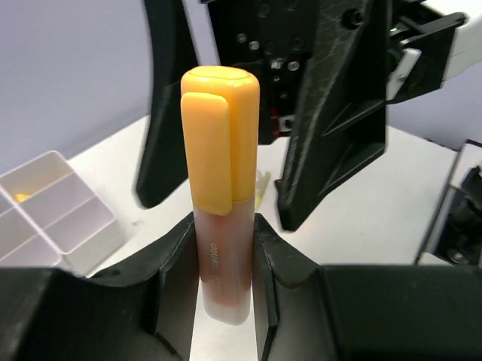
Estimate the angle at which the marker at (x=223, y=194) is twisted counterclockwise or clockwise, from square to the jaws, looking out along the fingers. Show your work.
Ends: upper (x=219, y=66); lower (x=227, y=325)
Axis, lower to upper (right, down, forward): (0.01, -0.82, -0.58)
Fingers: (0.00, -0.76, 0.65)
Result: 0 degrees.
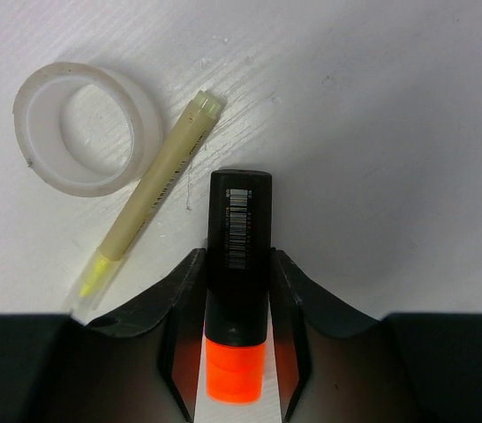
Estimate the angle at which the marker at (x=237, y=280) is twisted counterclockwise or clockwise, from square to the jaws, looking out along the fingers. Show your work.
Ends: upper (x=241, y=170); lower (x=233, y=403)
Axis, lower to upper (right, down, forward): (0.04, -0.97, -0.22)
Fingers: (0.00, -0.76, 0.65)
Result: Clockwise by 3 degrees.
